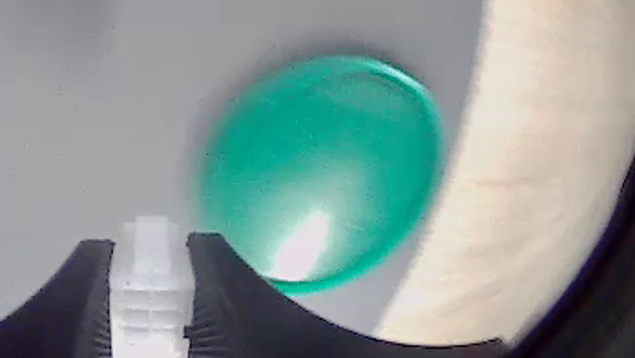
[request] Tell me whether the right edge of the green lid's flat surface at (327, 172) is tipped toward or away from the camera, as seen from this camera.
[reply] Away
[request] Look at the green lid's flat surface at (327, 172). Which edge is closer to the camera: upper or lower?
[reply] Upper
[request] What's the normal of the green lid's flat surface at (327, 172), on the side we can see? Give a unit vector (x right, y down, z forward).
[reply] [0.27, 0.30, -0.91]
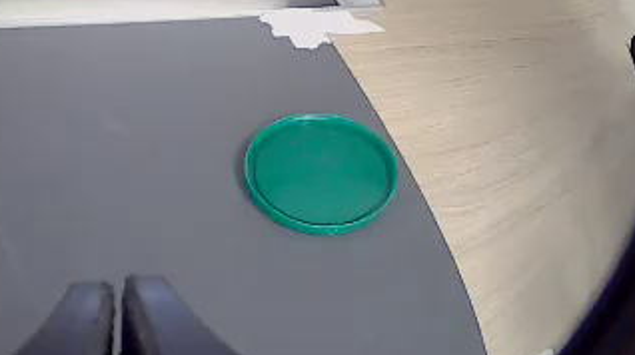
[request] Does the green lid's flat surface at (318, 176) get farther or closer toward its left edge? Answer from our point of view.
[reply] Closer
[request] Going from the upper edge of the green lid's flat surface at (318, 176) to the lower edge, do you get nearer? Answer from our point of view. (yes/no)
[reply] Yes
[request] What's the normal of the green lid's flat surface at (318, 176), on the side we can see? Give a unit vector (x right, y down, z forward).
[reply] [0.20, -0.66, -0.72]
